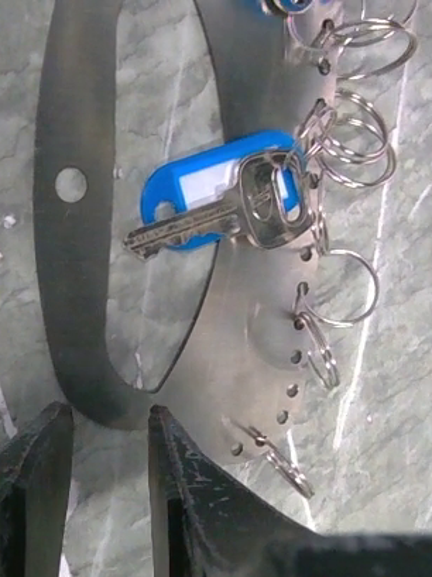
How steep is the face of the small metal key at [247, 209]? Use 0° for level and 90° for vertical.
6°
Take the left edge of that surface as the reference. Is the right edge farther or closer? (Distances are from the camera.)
Farther
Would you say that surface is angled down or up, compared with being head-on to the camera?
Down
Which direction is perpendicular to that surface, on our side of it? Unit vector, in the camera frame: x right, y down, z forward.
x=0.56, y=0.22, z=-0.80
